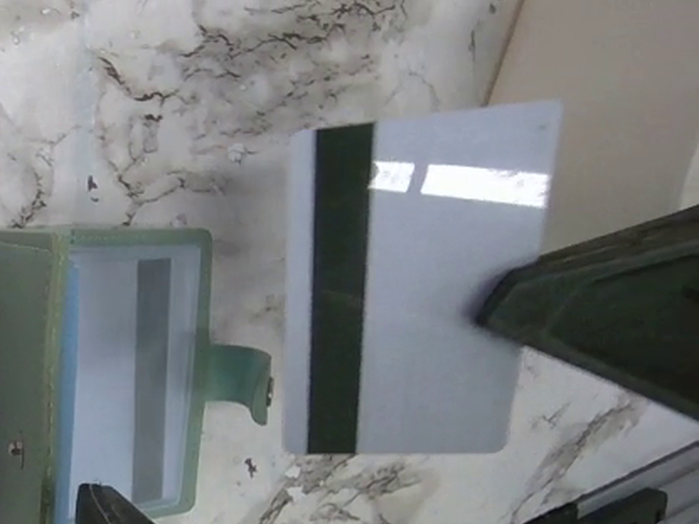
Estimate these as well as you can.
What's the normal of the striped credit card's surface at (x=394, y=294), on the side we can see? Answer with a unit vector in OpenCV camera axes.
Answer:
(0.22, 0.23, -0.95)
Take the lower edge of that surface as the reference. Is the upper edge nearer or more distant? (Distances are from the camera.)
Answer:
Nearer
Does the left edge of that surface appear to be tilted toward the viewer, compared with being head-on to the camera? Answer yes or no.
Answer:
Yes
